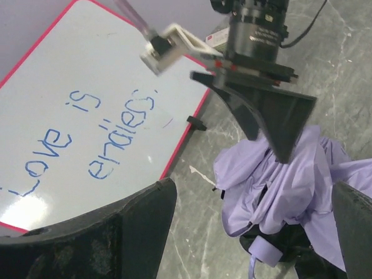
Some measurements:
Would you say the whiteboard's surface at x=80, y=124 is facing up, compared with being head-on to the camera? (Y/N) Y
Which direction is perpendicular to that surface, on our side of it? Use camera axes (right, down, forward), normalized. [0.13, -0.23, -0.96]
